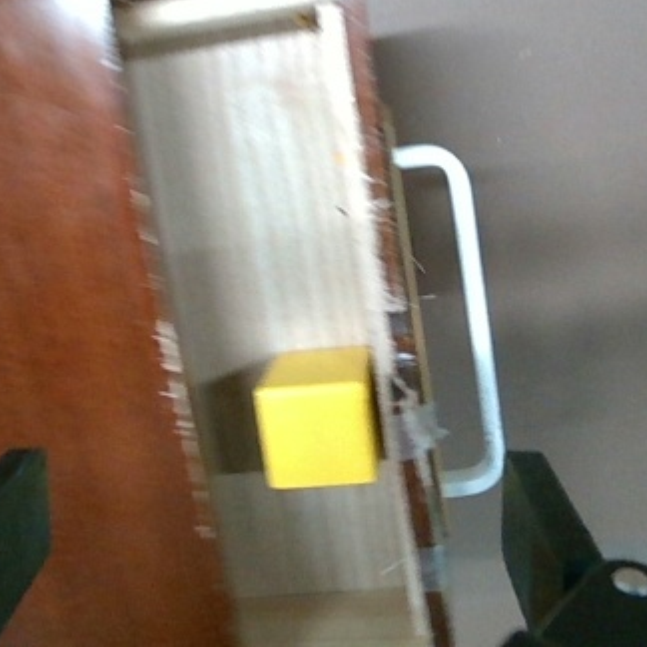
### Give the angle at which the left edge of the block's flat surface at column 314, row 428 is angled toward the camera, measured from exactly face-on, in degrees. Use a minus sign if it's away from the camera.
-12

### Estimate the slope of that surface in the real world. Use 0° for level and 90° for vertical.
3 deg.

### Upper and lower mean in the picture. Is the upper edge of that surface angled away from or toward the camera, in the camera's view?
Toward.

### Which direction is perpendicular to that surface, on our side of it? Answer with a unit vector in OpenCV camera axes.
(-0.18, 0.36, -0.92)

